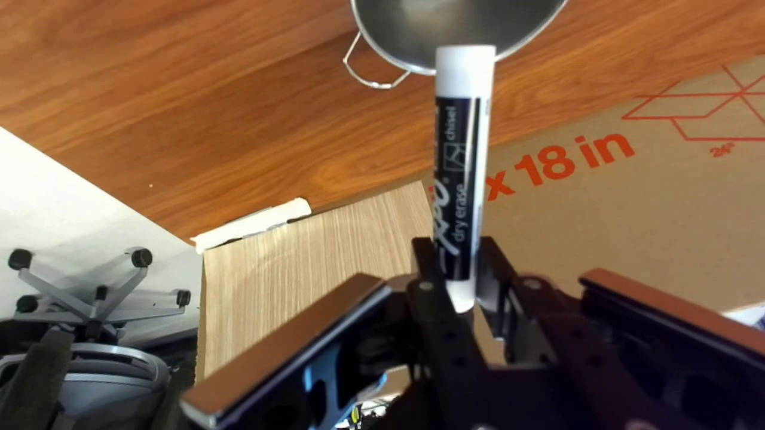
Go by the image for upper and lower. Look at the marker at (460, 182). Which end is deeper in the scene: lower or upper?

Lower.

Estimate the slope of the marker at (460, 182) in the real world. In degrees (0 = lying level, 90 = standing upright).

32°.

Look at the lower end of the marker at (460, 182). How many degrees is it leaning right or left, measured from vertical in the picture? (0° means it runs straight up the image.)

2° left.

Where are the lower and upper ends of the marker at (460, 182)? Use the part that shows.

(455, 312) and (465, 45)

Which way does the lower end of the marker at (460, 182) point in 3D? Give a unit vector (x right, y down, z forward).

(0.04, 0.91, 0.41)

